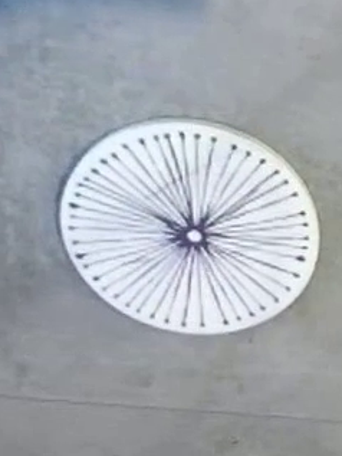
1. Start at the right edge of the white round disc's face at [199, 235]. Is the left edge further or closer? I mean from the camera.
Further
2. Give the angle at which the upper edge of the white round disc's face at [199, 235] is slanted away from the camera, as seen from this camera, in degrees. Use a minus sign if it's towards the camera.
-28
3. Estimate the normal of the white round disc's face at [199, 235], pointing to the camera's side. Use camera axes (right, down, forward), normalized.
(-0.16, 0.46, -0.88)
